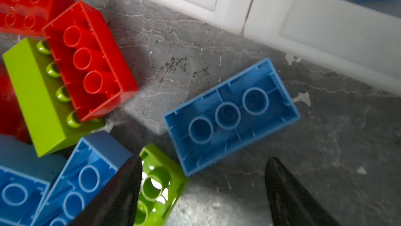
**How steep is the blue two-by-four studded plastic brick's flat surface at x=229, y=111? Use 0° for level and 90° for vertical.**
1°

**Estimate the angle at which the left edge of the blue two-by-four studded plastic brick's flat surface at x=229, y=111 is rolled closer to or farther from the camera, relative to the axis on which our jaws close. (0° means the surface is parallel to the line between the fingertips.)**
Farther by 10°

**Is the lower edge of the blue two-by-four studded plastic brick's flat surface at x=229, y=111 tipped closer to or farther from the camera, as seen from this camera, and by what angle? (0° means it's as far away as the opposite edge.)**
Farther by 9°

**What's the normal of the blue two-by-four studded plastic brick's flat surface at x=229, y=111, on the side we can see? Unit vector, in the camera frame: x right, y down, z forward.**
x=-0.19, y=0.16, z=-0.97

